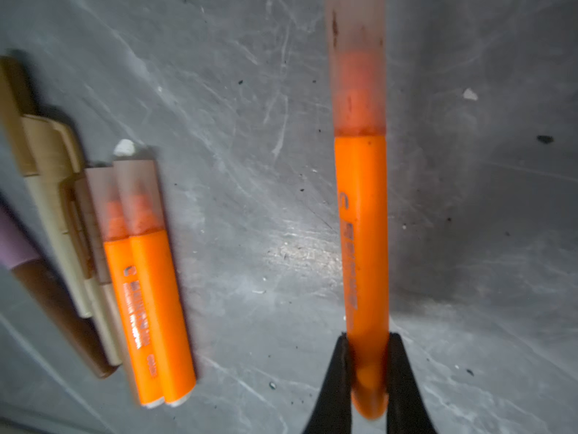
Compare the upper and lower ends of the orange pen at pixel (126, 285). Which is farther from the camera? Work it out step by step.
Ends: lower (155, 406); upper (98, 167)
Axis, upper to lower (right, down, forward): x=0.13, y=0.98, z=0.17
Result: lower

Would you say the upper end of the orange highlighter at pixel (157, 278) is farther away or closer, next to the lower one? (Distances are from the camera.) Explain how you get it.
Ends: upper (131, 159); lower (184, 401)
Axis, lower to upper (right, down, forward): x=-0.12, y=-0.97, z=-0.20
Result: closer

